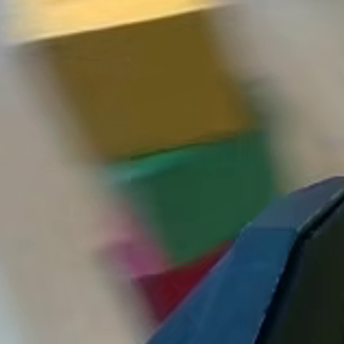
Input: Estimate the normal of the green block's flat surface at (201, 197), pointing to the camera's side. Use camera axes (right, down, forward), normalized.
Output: x=0.39, y=0.60, z=-0.69
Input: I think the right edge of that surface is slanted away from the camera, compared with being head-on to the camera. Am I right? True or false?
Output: True.
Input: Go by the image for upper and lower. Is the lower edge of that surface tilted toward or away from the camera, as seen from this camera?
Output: Away.
